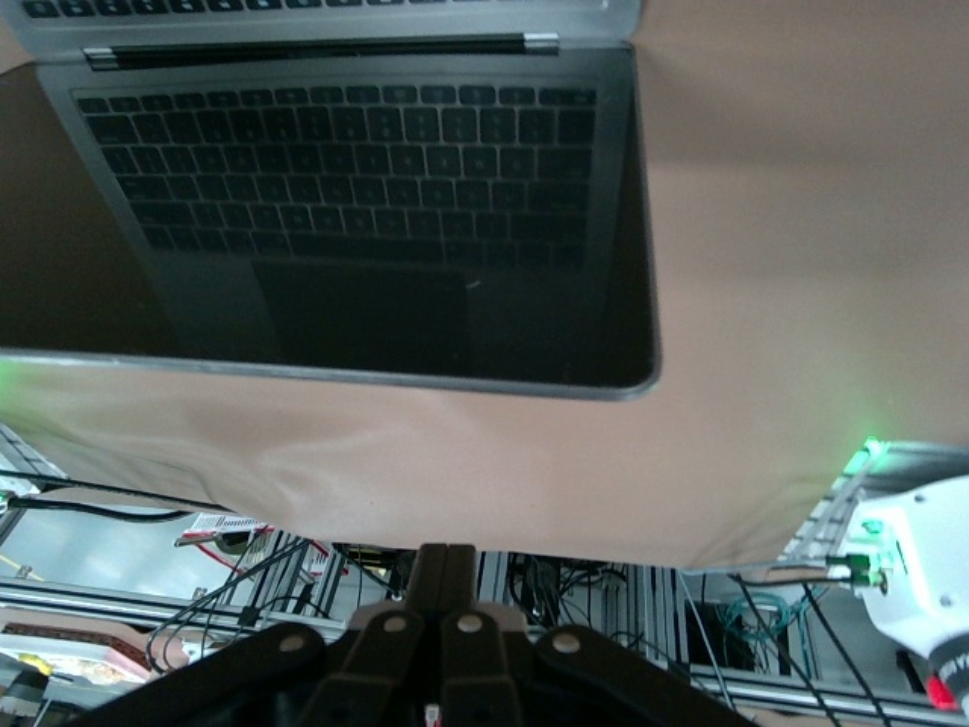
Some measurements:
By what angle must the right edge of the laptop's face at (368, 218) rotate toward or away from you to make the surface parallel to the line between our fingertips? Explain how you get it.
Normal (right, down, forward): [-0.08, -0.69, -0.72]
Line between the fingertips: [1.00, -0.01, 0.00]
Result: Turn it away from me by 4°
